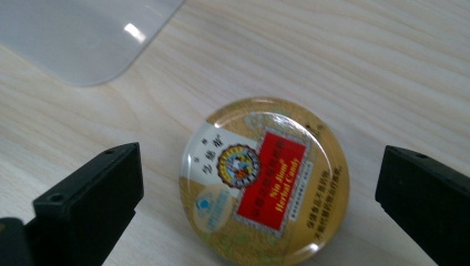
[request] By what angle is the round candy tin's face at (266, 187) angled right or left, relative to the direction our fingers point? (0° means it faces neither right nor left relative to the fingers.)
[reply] 1° right.
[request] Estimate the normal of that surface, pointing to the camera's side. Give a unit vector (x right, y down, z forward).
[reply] x=0.02, y=-0.24, z=-0.97
